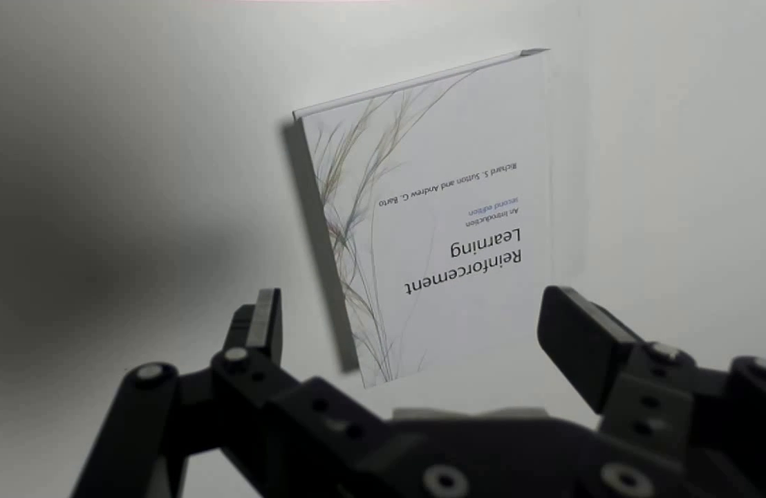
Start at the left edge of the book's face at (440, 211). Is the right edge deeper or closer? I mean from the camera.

Deeper.

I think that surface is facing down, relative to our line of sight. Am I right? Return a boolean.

True

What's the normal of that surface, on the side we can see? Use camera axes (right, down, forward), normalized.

(0.32, 0.37, -0.87)

